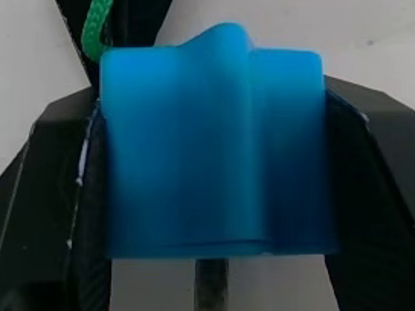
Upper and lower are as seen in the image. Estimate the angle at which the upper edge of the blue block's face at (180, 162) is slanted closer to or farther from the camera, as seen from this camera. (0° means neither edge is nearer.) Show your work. Normal (right, down, forward): [-0.12, -0.08, -0.99]
Result: farther by 4°
